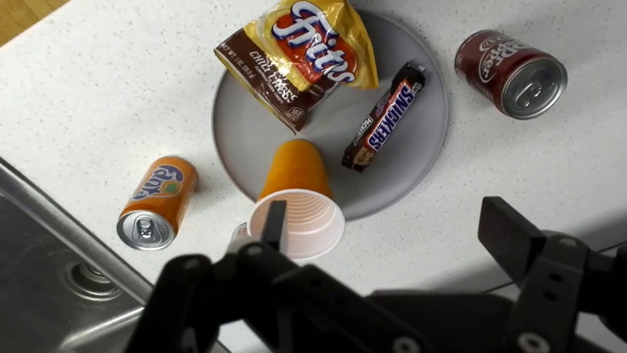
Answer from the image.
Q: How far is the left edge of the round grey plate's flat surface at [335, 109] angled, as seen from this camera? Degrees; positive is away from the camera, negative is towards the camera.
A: -7
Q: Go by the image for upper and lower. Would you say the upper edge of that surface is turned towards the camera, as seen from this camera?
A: Yes.
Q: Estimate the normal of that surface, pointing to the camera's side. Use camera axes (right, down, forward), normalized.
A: (0.05, 0.55, -0.83)
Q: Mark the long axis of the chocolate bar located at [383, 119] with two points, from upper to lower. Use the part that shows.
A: [420, 65] and [349, 169]
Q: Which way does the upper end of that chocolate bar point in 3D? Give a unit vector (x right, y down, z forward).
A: (0.46, -0.75, -0.47)
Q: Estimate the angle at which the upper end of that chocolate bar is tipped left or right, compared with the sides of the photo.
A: Right by 34 deg.
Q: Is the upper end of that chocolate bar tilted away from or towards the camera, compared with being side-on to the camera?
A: Towards.
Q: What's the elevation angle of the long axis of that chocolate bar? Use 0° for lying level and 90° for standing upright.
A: 1 deg.
